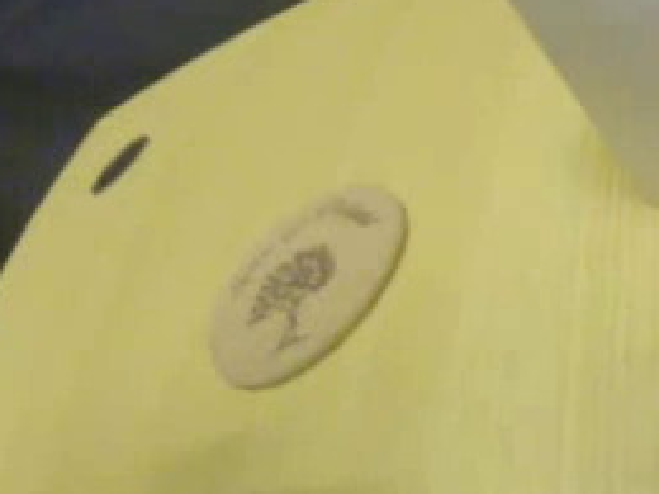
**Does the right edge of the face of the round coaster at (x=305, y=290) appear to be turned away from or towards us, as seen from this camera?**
towards

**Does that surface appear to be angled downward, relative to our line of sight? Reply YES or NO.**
NO

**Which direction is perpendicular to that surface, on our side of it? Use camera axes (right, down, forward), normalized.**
x=-0.63, y=-0.58, z=-0.52

